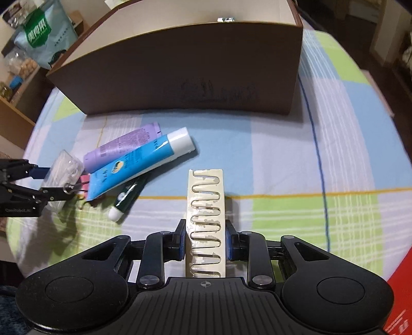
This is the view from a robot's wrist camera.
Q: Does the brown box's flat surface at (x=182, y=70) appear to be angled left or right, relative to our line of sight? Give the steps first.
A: Normal (right, down, forward): [-0.21, 0.91, -0.35]
Result: Left
